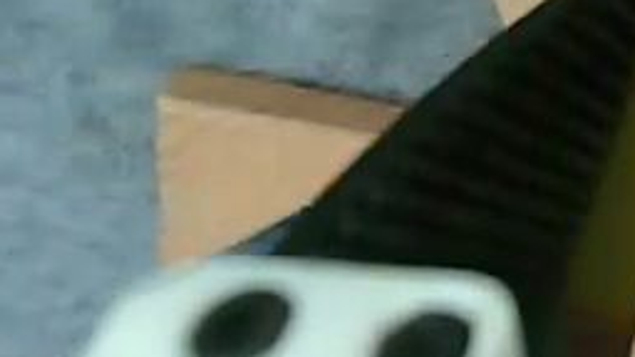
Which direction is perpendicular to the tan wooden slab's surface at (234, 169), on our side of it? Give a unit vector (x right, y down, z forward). (-0.31, 0.64, -0.70)
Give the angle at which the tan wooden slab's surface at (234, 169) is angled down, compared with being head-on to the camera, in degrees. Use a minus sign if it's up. 43
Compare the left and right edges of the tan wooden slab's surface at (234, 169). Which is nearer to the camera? Right
